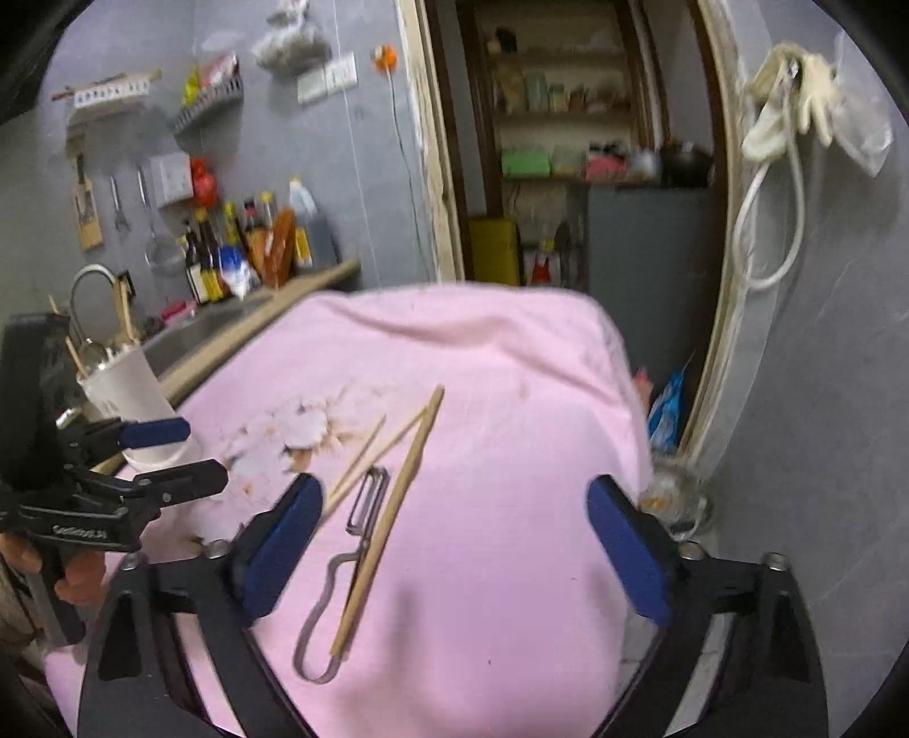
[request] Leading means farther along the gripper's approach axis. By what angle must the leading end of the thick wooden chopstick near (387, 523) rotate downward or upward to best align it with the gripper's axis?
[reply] turn it down by 18 degrees
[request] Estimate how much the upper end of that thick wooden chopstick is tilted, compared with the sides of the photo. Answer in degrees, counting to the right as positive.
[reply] 22
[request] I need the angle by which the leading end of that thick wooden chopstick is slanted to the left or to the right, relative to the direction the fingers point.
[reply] right by 12 degrees
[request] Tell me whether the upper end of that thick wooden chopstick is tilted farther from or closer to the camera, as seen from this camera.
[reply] farther
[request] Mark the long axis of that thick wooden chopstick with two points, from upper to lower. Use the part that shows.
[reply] (442, 386) and (334, 656)
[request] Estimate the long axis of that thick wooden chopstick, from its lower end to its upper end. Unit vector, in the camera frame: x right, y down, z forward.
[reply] x=0.20, y=-0.51, z=0.84
